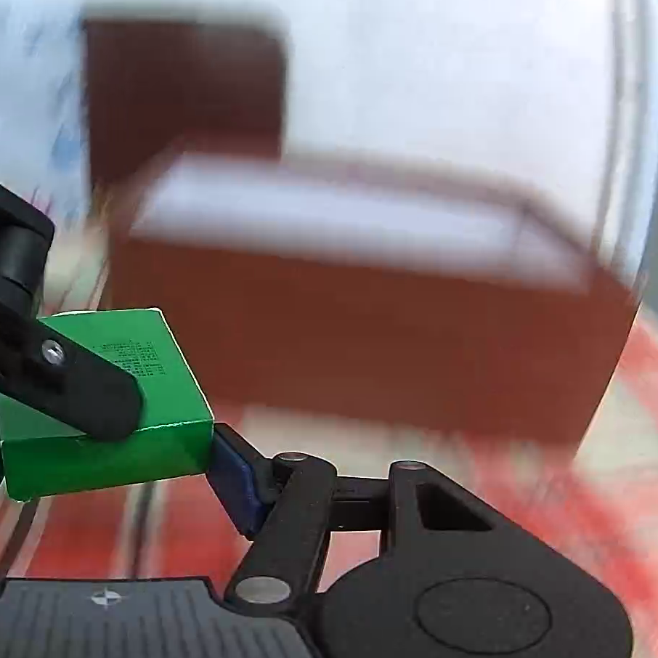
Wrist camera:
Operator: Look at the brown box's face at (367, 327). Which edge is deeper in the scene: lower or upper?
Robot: lower
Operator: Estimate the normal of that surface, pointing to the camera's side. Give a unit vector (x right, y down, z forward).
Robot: x=0.05, y=0.49, z=-0.87
